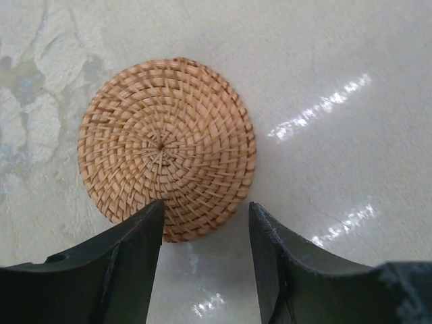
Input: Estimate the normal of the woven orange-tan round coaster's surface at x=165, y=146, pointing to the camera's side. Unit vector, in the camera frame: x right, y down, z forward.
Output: [-0.14, 0.07, -0.99]
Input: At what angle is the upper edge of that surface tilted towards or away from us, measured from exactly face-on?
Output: 1° towards
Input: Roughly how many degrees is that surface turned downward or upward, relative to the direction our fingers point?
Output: 44° up
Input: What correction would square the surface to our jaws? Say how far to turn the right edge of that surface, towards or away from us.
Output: Turn it 8° away from us
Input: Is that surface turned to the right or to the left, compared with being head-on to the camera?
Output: Left
